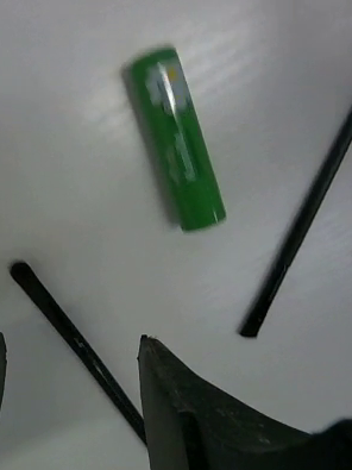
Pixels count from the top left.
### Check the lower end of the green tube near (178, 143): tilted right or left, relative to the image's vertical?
Right

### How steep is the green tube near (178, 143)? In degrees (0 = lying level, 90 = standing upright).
1°

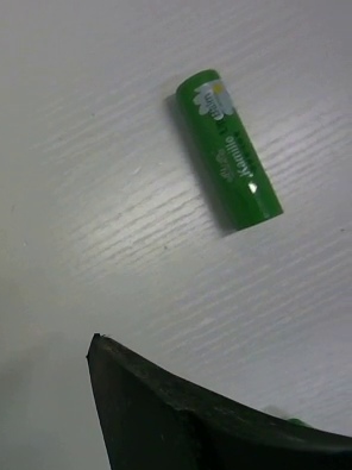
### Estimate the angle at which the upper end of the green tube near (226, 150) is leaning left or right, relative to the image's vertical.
25° left

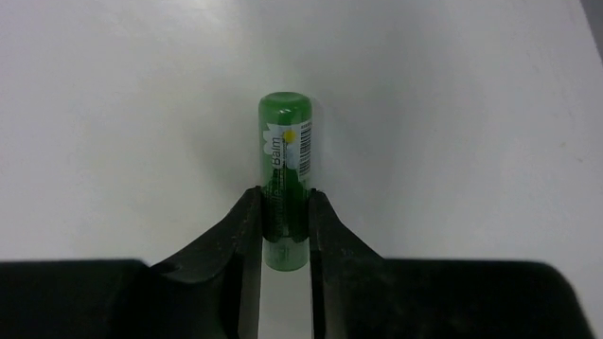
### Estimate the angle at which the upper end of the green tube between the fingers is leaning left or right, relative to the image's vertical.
0°

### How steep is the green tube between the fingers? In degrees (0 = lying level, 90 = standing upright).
1°

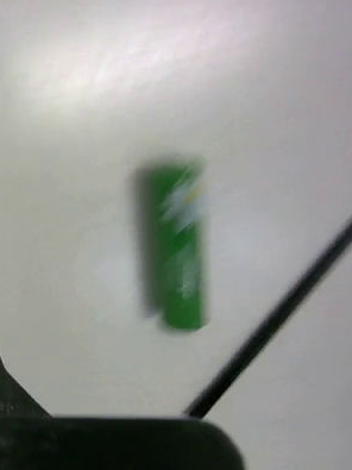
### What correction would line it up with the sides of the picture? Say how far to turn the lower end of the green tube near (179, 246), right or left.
Turn it 3° left

